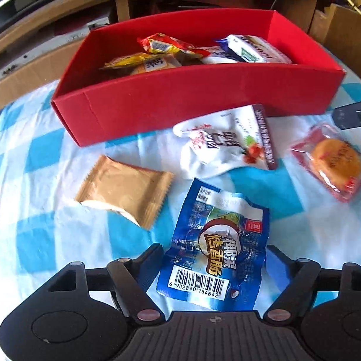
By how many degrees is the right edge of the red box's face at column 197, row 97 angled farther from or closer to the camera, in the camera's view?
12 degrees farther
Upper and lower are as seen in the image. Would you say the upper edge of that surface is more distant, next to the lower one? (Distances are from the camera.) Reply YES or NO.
NO
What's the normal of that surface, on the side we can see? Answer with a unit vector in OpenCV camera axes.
[0.13, 0.85, -0.50]
